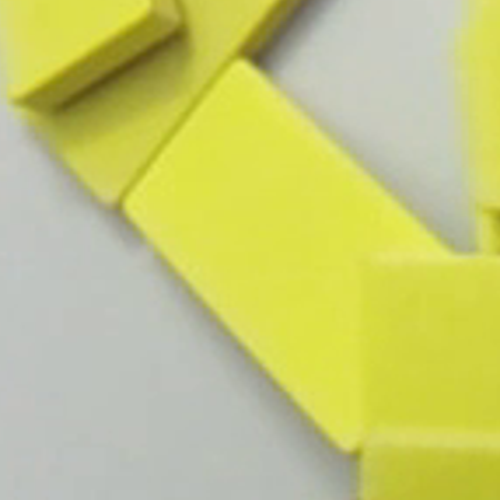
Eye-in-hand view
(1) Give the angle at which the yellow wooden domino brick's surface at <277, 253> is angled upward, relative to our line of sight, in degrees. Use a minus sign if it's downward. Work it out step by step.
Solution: Normal (right, down, forward): x=-0.45, y=-0.02, z=-0.89
Result: 1
